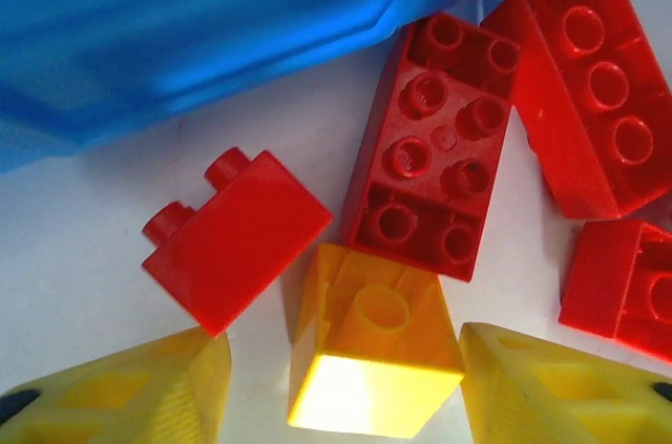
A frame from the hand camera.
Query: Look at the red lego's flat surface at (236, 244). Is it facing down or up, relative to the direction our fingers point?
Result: up
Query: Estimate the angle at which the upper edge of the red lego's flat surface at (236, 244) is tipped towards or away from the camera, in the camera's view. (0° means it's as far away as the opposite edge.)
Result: away by 1°
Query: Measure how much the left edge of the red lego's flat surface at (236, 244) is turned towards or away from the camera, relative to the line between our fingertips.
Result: towards by 12°
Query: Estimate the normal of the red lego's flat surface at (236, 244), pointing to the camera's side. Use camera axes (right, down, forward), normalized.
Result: (0.18, -0.06, -0.98)
